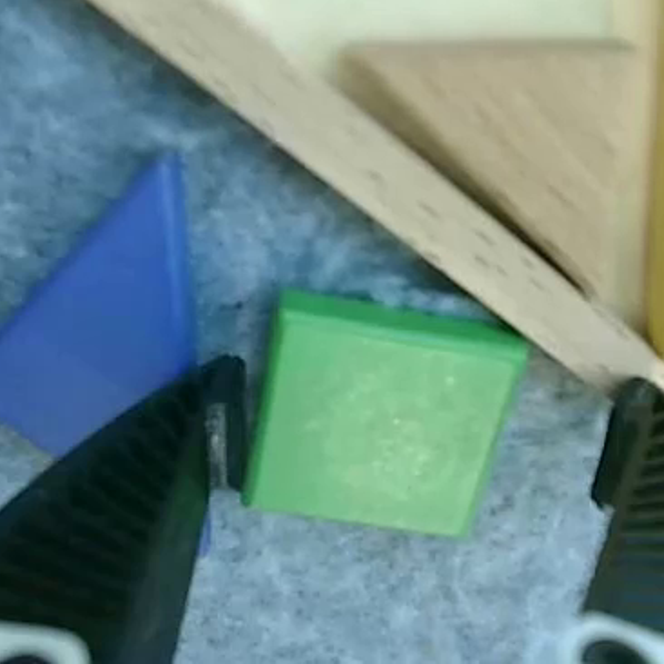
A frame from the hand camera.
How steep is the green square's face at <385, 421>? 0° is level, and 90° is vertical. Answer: 1°
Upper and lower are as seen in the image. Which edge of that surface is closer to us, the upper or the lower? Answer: the upper edge
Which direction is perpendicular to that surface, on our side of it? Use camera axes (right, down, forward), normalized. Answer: x=0.02, y=0.48, z=-0.88
